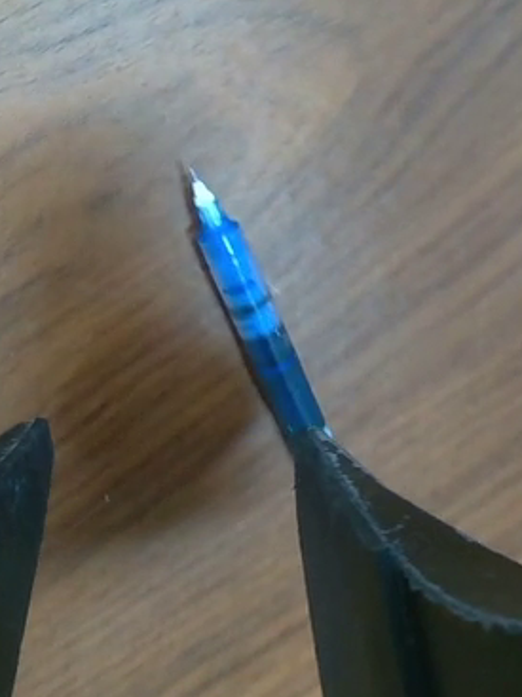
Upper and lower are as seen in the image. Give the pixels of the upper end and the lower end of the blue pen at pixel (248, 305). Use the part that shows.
(189, 169) and (307, 440)
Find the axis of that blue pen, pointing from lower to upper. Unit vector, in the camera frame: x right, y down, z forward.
(-0.37, -0.85, -0.37)
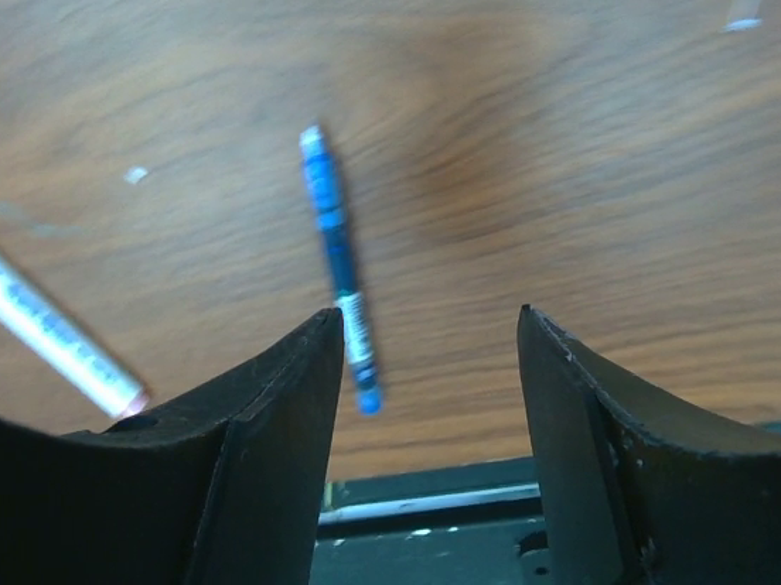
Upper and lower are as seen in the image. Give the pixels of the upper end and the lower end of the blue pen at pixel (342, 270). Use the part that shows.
(311, 126) and (374, 413)
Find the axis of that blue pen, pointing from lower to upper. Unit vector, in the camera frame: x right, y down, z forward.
(-0.16, -0.87, -0.46)
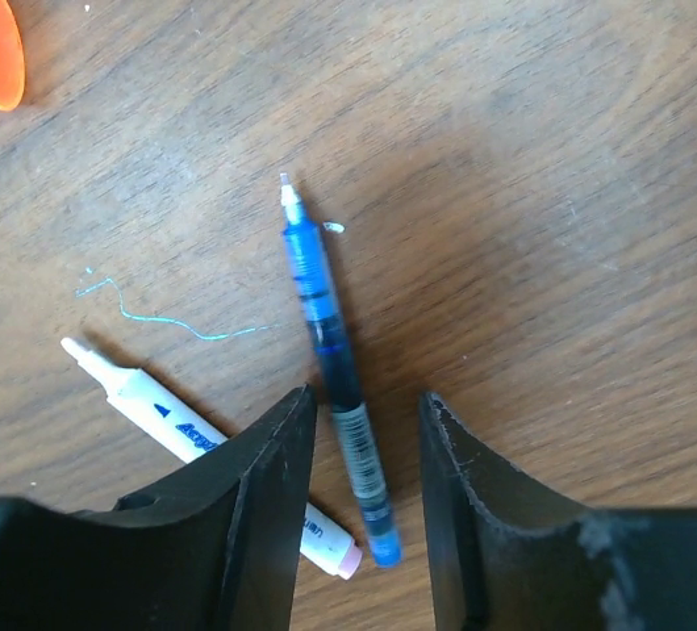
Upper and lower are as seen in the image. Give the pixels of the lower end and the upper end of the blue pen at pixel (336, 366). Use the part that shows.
(391, 566) and (285, 173)
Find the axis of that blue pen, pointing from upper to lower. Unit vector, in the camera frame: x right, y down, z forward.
(0.24, 0.93, 0.27)
